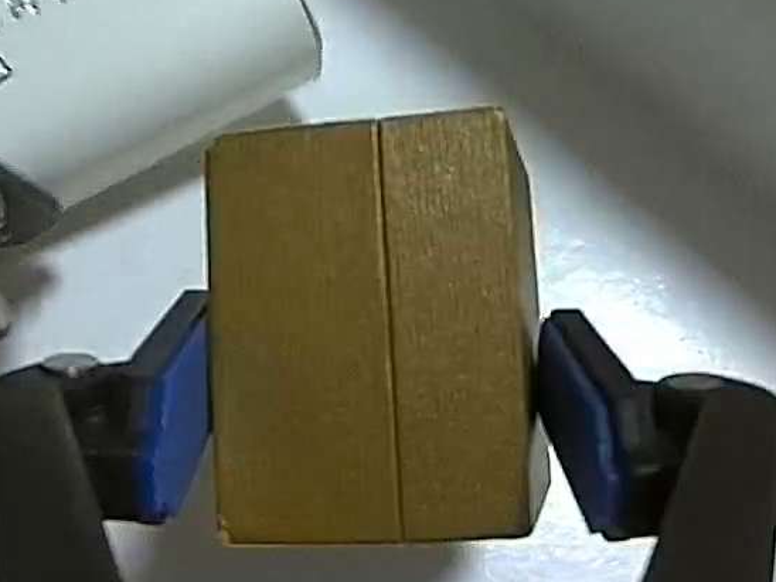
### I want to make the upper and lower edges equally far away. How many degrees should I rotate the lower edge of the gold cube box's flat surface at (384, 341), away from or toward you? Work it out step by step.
Normal (right, down, forward): x=-0.13, y=-0.12, z=-0.98
Result: turn it away from me by 4 deg

